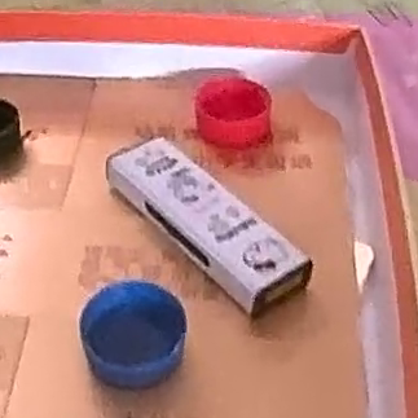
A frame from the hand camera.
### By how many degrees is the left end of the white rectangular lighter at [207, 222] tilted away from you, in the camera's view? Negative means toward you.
33

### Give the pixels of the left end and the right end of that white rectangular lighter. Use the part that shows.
[119, 145] and [292, 301]

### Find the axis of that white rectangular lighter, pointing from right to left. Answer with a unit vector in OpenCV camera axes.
x=-0.64, y=-0.55, z=0.54

